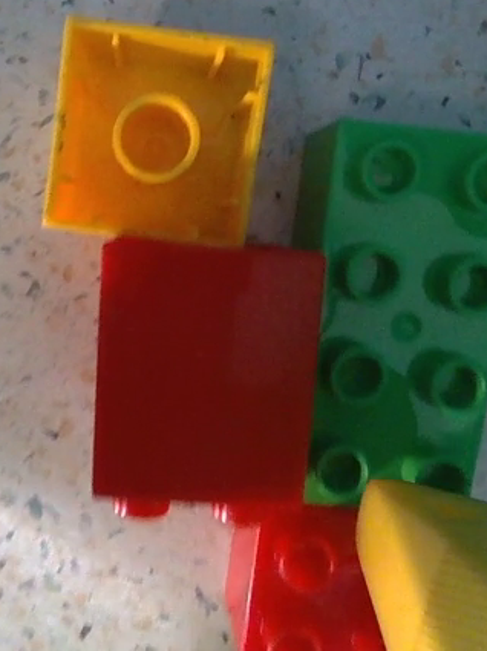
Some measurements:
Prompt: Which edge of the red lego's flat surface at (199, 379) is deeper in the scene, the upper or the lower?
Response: lower

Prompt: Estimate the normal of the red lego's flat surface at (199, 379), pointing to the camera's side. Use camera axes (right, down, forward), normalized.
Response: x=0.17, y=0.17, z=-0.97

